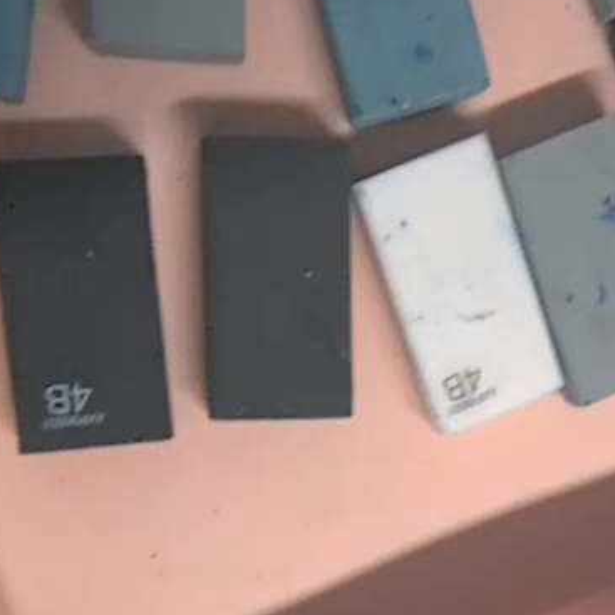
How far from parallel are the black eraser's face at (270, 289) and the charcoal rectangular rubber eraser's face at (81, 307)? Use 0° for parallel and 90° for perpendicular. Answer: 2 degrees.
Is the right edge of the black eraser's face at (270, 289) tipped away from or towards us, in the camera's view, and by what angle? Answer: Away from us by 2 degrees.
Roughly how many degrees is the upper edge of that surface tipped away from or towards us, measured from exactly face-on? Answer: Towards us by 1 degree.
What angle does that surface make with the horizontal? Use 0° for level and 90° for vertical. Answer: 3 degrees.
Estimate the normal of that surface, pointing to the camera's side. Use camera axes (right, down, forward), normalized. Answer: x=0.06, y=0.03, z=-1.00
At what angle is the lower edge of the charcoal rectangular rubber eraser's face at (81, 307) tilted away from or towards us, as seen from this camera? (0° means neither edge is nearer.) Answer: Away from us by 3 degrees.
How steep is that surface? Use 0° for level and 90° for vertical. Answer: 1 degree.
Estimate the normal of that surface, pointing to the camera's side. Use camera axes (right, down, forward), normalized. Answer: x=0.09, y=0.05, z=-0.99
